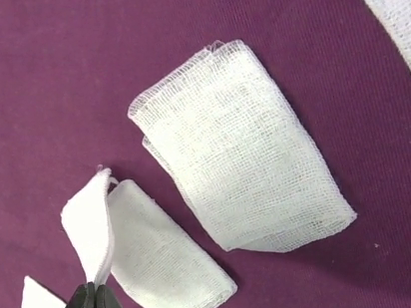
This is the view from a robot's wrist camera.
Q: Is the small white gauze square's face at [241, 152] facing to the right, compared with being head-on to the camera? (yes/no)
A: no
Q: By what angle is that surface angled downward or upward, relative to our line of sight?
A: 16 degrees down
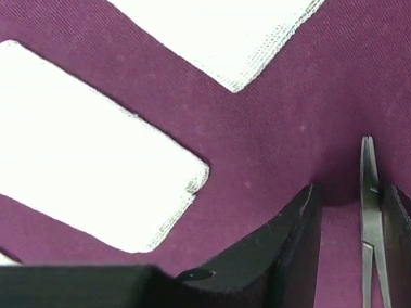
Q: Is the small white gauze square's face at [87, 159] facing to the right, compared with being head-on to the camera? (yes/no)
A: no
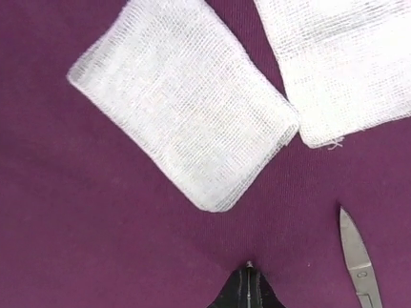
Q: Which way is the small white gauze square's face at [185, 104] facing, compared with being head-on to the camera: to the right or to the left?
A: left
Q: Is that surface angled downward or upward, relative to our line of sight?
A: down
